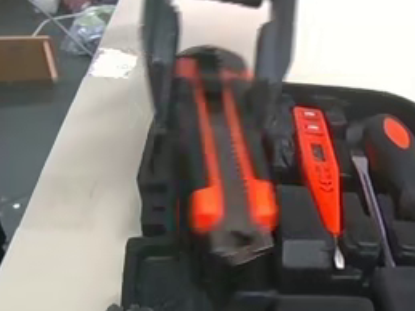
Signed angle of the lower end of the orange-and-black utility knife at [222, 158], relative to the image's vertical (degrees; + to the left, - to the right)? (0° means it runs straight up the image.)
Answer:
-12
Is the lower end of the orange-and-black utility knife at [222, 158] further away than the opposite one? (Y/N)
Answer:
N
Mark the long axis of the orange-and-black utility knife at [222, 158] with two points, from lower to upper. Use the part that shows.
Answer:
[244, 262] and [199, 47]
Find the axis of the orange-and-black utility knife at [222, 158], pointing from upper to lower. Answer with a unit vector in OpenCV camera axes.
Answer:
x=0.10, y=0.60, z=-0.79
